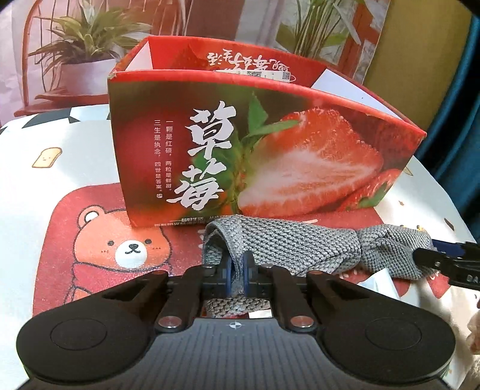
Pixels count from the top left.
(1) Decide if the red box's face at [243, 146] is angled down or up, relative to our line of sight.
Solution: Down.
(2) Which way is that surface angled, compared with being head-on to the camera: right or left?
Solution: Right.
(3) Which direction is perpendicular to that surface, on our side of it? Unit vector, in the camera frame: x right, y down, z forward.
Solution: [0.26, 0.71, -0.65]
